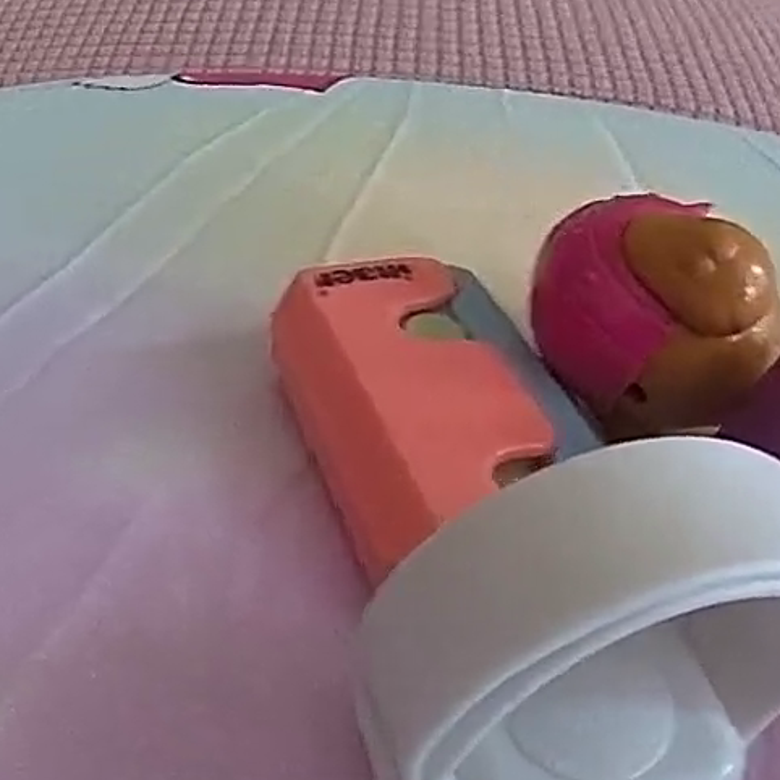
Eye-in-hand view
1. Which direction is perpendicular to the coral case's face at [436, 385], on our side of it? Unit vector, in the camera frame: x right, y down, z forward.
x=0.09, y=-0.78, z=-0.62
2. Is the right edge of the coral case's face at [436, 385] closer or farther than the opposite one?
farther
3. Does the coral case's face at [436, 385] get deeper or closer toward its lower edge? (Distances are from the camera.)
closer
